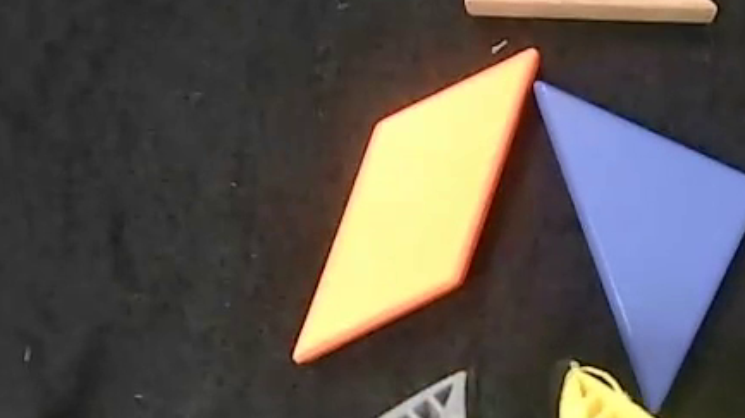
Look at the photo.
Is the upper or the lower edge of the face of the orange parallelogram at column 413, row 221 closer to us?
The lower edge
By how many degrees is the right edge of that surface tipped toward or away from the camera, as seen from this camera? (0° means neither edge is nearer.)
11 degrees toward the camera
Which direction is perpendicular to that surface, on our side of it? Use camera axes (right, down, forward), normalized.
[-0.24, -0.17, -0.96]
